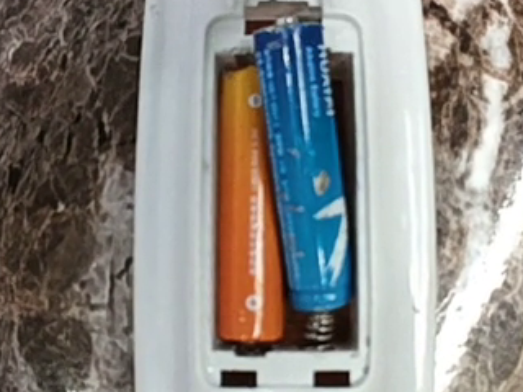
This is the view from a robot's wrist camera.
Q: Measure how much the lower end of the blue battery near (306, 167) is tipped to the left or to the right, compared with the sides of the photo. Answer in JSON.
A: {"direction": "right", "degrees": 7}
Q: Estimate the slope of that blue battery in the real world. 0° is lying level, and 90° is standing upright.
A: 12 deg
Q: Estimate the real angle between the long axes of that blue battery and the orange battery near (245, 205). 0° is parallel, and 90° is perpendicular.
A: 13 deg
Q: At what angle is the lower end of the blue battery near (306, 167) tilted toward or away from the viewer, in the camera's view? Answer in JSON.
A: {"direction": "away", "degrees": 2}
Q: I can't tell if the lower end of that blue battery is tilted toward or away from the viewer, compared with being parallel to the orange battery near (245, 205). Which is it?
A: Away
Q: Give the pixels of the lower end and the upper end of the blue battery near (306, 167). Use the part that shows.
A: (323, 312) and (287, 23)
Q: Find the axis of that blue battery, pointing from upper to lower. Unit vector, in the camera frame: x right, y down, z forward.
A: [0.13, 0.99, 0.07]
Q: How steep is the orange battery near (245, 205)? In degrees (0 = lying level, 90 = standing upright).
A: 0 deg
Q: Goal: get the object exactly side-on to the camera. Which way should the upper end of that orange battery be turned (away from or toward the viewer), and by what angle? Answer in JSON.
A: {"turn": "toward", "degrees": 7}
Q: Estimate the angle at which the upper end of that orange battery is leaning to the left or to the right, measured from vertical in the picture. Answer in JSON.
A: {"direction": "left", "degrees": 3}
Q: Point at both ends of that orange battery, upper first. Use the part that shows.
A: (238, 66) and (253, 344)
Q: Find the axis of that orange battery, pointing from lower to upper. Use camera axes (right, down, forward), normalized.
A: [-0.05, -0.99, 0.14]
